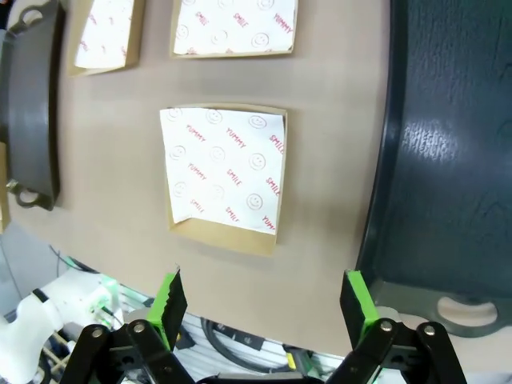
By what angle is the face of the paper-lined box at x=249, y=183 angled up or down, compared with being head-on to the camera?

down by 14°

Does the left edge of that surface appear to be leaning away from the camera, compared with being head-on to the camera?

yes

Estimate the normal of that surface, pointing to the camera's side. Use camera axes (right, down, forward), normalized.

[-0.35, 0.25, -0.90]

